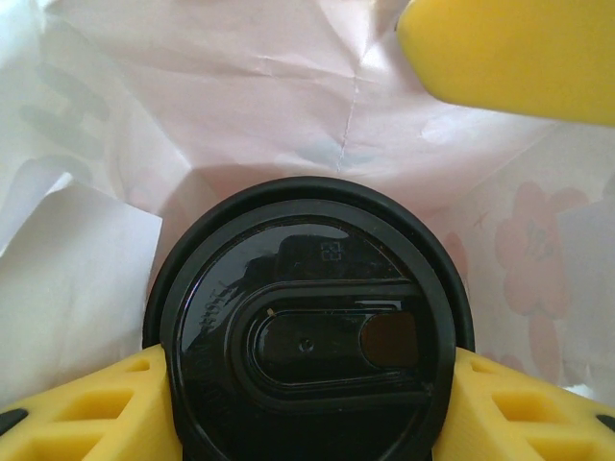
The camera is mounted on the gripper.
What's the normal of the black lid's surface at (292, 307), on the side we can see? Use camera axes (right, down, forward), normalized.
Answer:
(-0.01, -0.20, -0.98)
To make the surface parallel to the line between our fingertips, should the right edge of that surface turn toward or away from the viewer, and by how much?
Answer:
0°
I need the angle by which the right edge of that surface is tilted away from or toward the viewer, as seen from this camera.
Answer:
3° toward the viewer
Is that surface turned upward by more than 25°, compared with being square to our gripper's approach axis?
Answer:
yes
